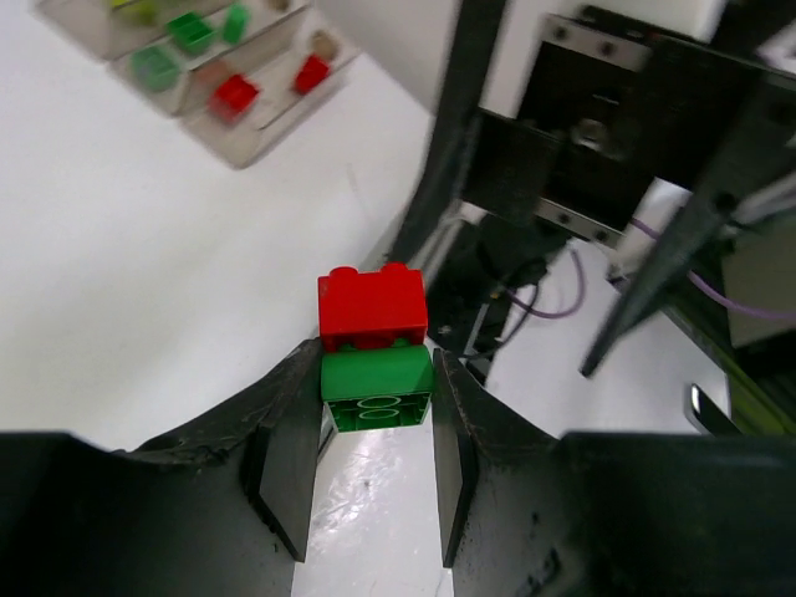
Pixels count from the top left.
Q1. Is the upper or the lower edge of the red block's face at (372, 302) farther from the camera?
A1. Upper

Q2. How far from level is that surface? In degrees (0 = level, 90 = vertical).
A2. 32 degrees

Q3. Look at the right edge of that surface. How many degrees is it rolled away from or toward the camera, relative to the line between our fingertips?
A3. Away by 1 degree

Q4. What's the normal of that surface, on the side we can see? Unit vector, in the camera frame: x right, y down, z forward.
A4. x=0.02, y=-0.44, z=-0.90

